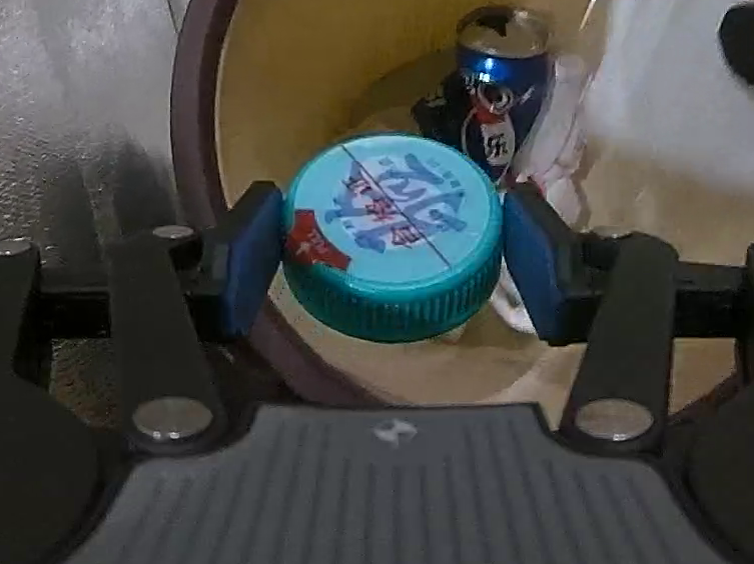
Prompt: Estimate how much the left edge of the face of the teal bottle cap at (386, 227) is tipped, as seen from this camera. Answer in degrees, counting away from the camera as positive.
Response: 3

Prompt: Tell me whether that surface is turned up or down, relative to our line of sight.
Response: up

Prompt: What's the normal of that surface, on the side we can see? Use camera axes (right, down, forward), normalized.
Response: x=-0.05, y=-0.57, z=-0.82

